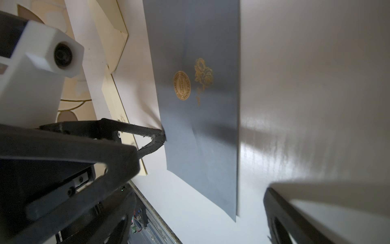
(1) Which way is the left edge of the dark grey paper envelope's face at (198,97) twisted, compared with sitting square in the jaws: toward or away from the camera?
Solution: Away
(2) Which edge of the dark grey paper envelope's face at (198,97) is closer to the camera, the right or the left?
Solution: Right
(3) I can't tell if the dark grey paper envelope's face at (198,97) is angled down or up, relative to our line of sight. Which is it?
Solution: Down
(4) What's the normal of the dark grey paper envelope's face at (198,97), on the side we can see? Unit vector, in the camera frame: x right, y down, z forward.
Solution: (-0.70, 0.26, -0.66)
